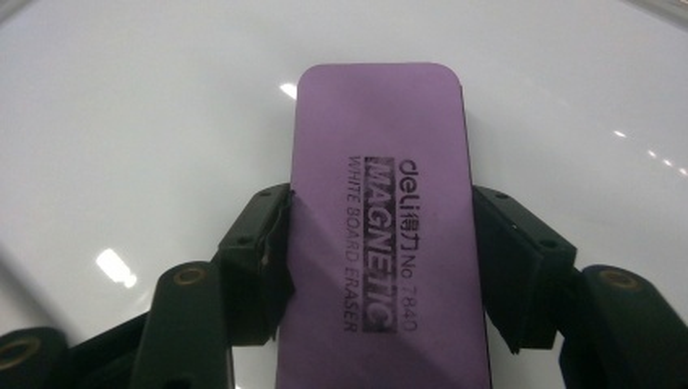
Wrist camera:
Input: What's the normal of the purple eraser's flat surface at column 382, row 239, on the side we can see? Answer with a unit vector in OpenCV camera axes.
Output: [-0.05, -0.26, -0.97]
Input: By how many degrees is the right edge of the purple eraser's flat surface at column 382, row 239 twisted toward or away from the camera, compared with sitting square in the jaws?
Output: Toward by 3 deg.
